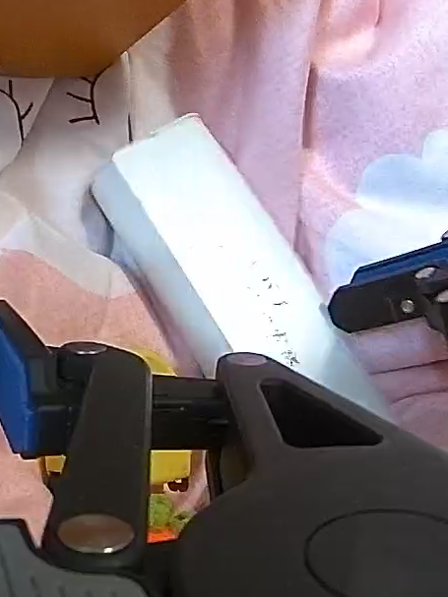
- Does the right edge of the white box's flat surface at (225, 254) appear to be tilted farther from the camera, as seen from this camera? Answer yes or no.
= Yes.
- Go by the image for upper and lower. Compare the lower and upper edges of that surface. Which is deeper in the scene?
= Upper.
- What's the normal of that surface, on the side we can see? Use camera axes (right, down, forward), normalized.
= x=0.50, y=-0.34, z=-0.80
